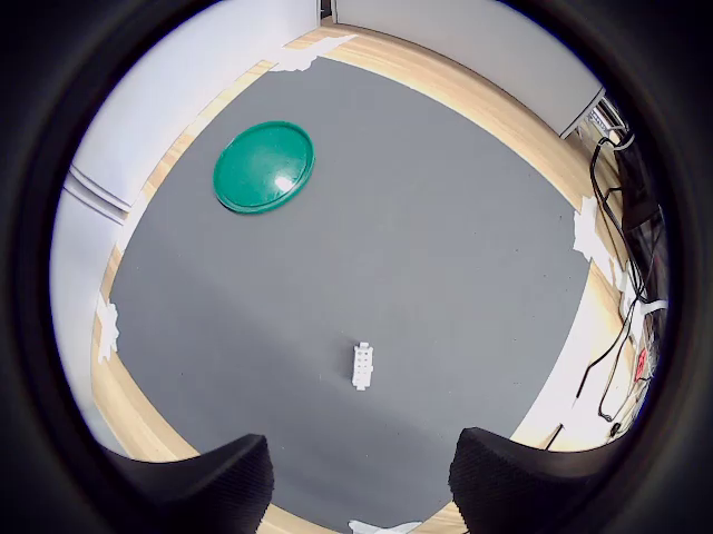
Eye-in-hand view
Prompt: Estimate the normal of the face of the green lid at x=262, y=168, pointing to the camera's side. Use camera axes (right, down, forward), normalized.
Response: x=0.00, y=-0.17, z=-0.99

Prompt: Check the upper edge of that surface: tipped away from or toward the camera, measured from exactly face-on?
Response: Away

